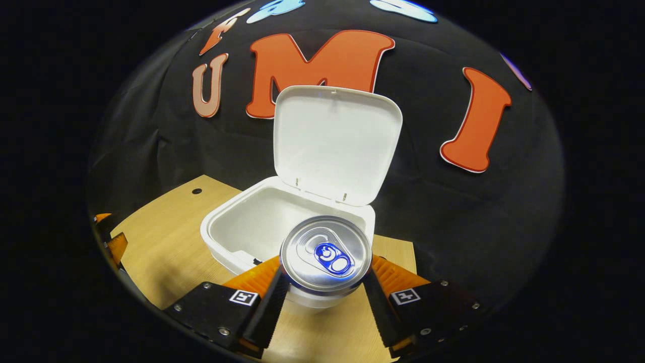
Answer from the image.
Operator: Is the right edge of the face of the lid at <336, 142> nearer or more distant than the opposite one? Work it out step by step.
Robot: Normal (right, down, forward): [-0.40, 0.45, -0.80]
Result: nearer
